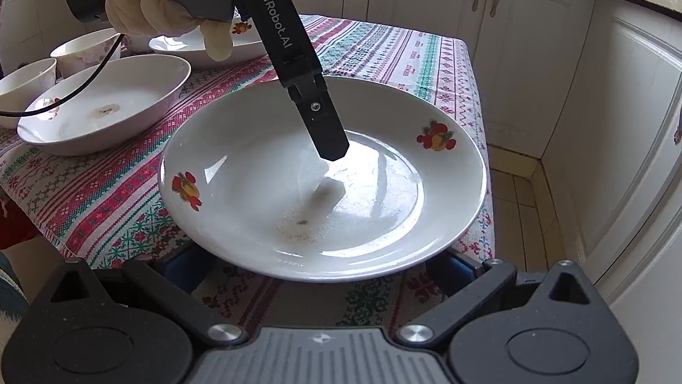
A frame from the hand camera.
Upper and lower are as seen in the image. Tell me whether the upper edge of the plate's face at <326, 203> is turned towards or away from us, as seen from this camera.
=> away from us
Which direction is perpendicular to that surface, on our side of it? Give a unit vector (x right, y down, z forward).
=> (0.01, -0.74, -0.67)
